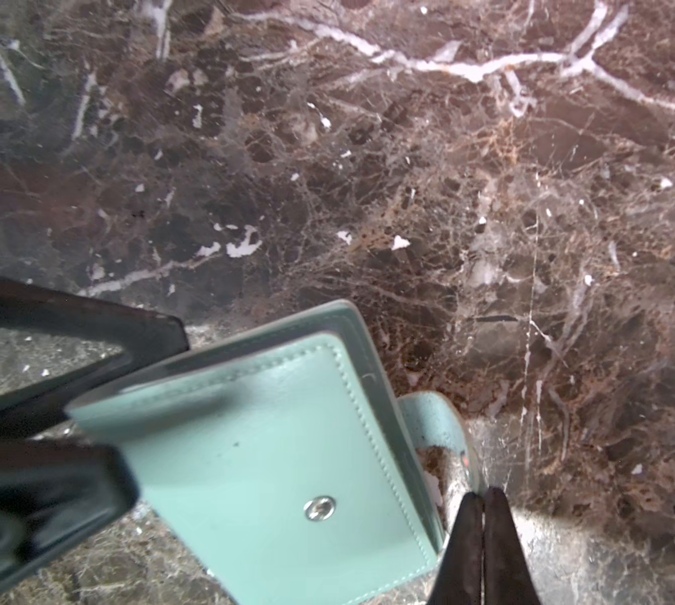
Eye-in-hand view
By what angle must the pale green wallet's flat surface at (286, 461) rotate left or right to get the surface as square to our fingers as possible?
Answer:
turn it 10 deg left
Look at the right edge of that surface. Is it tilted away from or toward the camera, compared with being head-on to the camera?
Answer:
toward
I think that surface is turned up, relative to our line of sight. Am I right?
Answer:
nope
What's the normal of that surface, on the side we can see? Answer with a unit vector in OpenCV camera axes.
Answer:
[-0.19, 0.32, -0.93]
